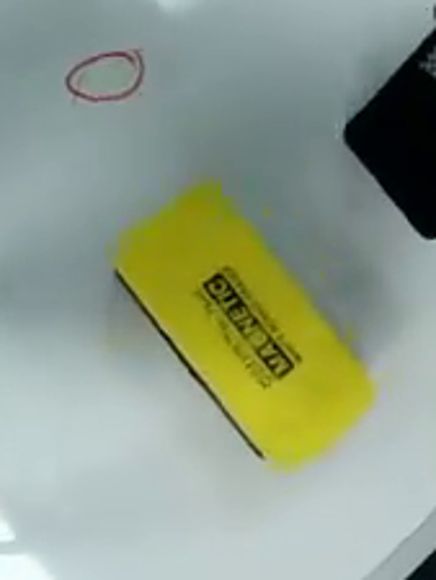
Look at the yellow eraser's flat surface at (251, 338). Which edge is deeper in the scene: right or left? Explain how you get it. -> Normal (right, down, forward): (0.17, -0.12, -0.98)
Result: the right edge
